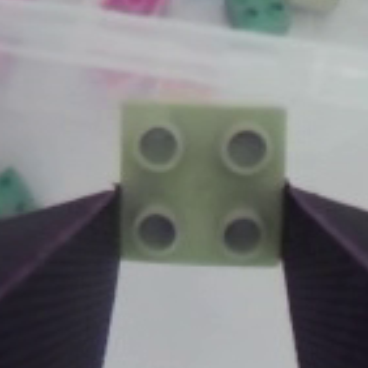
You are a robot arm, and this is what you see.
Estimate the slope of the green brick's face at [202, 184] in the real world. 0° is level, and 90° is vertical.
18°
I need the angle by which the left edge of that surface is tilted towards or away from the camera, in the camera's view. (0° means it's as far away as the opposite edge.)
Away by 2°
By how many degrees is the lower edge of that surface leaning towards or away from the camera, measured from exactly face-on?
Away by 5°
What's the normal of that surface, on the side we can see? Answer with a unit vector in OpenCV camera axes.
[-0.07, 0.09, -0.99]
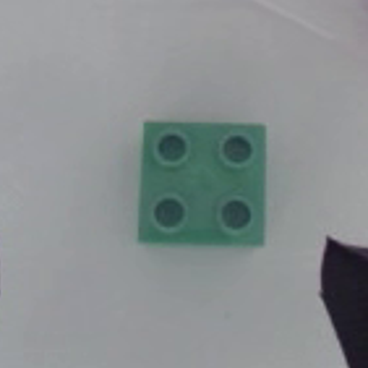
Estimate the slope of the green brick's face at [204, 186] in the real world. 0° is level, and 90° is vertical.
3°
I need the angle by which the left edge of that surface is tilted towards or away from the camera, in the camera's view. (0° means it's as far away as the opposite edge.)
Away by 1°
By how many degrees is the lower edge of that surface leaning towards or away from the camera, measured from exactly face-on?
Towards by 6°
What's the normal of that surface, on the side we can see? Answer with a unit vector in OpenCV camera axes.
[-0.04, -0.11, -0.99]
